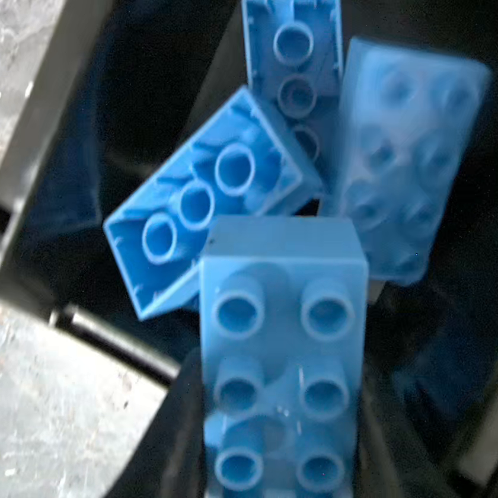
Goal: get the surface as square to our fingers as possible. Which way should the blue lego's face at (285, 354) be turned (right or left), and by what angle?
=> turn it 1 deg right
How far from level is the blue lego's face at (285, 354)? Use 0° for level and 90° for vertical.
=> 8 deg
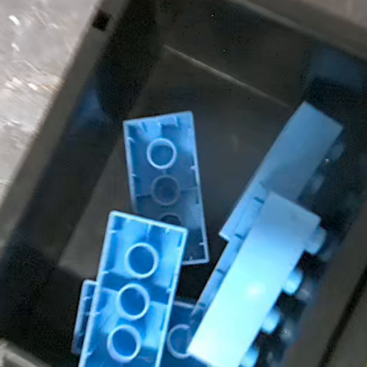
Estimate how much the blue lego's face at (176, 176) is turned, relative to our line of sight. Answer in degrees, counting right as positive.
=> -5
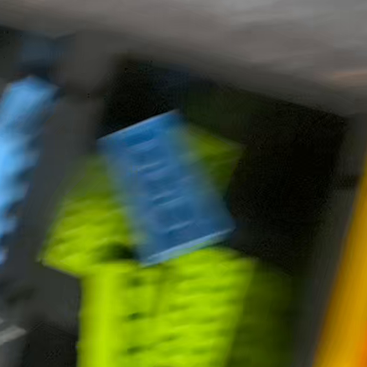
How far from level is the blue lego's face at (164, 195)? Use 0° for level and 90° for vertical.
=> 13 deg
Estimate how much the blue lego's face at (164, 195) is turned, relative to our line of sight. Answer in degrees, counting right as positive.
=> 1
